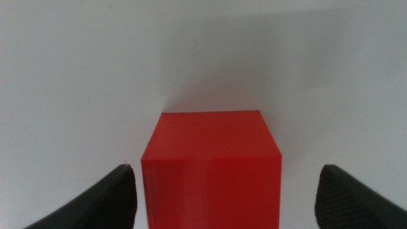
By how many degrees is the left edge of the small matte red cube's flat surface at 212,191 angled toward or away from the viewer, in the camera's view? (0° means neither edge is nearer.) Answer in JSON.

{"direction": "toward", "degrees": 4}

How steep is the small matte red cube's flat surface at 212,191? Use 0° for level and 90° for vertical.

3 deg

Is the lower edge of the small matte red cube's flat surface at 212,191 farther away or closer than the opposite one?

Farther away

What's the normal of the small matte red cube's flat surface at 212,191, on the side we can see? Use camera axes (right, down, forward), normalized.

[0.03, 0.27, -0.96]

